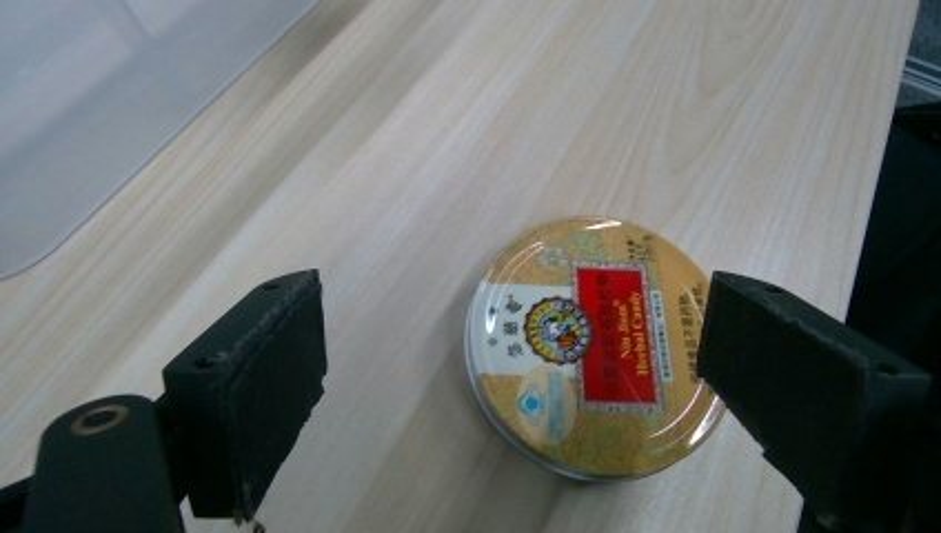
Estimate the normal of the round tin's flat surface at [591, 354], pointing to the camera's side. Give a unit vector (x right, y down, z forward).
x=0.04, y=-0.42, z=-0.91
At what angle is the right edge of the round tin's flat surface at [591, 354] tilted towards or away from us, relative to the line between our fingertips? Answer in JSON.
{"direction": "away", "degrees": 2}
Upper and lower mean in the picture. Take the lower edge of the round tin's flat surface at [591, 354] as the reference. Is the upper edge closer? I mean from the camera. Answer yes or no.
no
